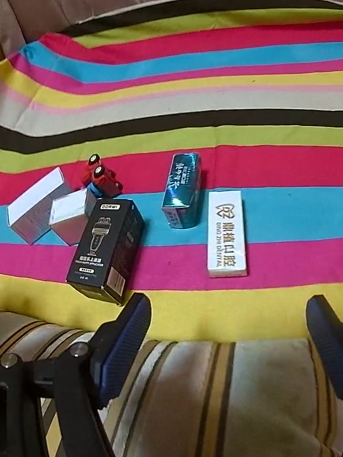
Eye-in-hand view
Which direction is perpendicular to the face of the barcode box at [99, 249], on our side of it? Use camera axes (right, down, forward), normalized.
(-0.23, -0.54, -0.81)
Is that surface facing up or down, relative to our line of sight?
Up
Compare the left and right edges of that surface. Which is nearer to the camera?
Right
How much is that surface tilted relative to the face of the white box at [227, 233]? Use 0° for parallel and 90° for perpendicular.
1°
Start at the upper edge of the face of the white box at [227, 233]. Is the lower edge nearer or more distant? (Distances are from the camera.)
Nearer
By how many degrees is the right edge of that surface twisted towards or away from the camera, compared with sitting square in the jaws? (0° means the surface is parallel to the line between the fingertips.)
Towards by 3°
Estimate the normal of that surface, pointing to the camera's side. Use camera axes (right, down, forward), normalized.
(-0.23, -0.53, -0.81)
